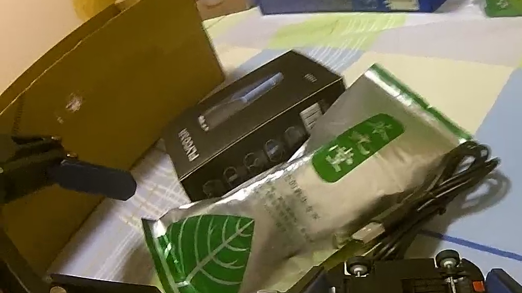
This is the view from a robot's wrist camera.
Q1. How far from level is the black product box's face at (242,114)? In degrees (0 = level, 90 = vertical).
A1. 1°

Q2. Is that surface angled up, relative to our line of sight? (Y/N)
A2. Y

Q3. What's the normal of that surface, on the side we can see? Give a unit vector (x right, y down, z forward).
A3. x=-0.40, y=-0.72, z=-0.56

